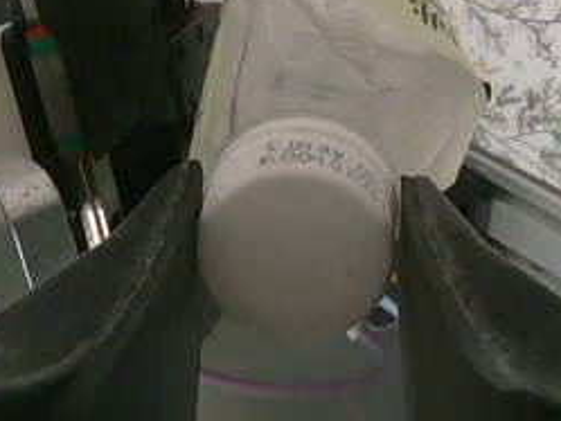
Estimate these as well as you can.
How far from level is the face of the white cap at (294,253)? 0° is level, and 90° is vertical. 56°
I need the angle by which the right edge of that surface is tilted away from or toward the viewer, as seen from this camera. 0°
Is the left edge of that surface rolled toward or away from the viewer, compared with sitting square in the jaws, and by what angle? 2° toward
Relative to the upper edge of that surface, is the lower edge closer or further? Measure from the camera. further
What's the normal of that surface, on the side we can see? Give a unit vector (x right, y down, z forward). [-0.01, 0.37, -0.93]
